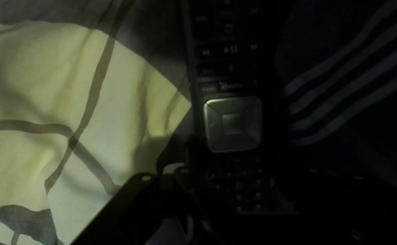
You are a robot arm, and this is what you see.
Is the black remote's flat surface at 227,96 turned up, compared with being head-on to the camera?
No.
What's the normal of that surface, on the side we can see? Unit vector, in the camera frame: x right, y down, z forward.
x=0.02, y=0.33, z=-0.94
